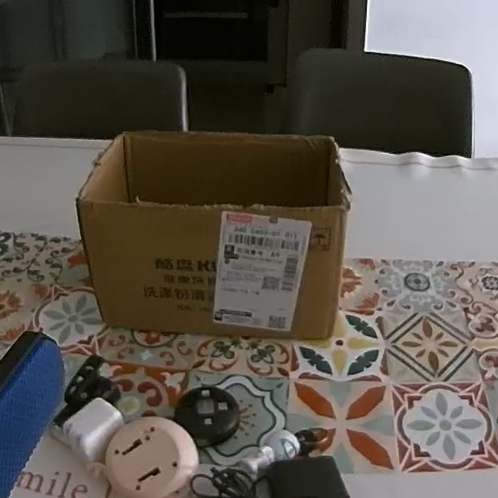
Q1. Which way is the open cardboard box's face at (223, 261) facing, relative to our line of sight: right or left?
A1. left

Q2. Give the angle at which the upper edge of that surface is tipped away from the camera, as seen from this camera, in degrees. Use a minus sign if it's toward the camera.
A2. -38

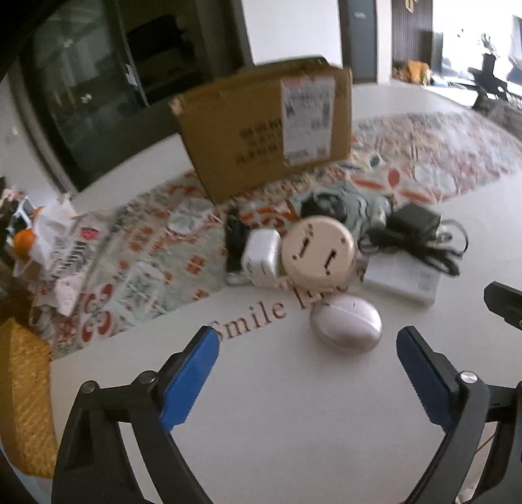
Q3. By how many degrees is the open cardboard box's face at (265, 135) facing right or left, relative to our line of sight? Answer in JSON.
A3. {"direction": "right", "degrees": 17}

